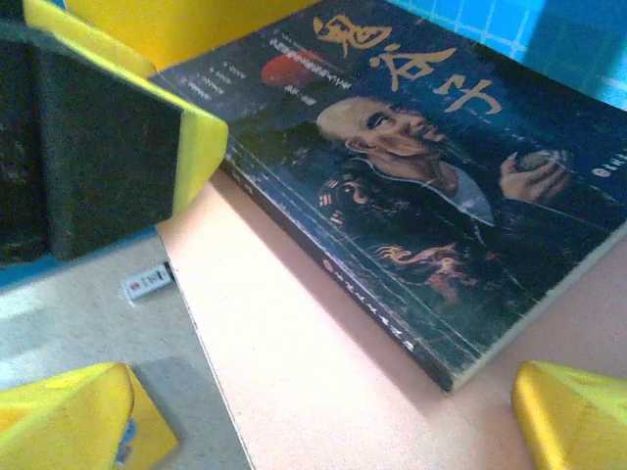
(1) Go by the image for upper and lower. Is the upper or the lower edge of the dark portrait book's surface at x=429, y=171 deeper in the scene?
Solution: Upper.
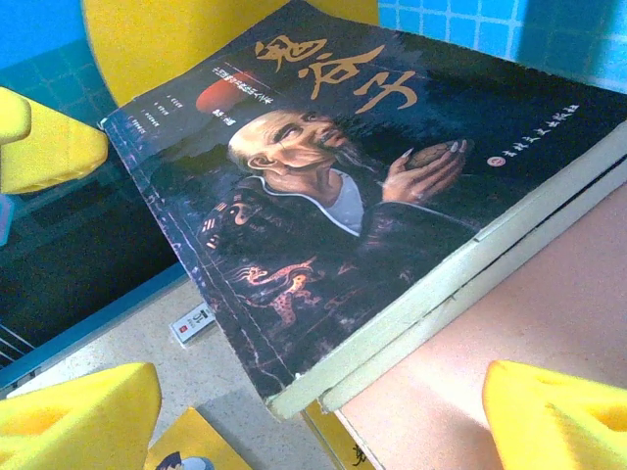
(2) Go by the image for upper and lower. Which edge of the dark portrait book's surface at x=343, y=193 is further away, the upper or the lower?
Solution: Upper.
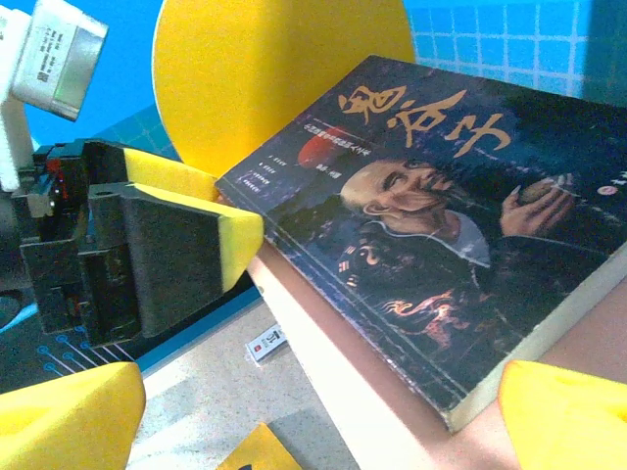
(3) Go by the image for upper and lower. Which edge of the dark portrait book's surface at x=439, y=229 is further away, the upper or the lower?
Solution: Upper.
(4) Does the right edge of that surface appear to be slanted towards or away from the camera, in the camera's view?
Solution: Towards.
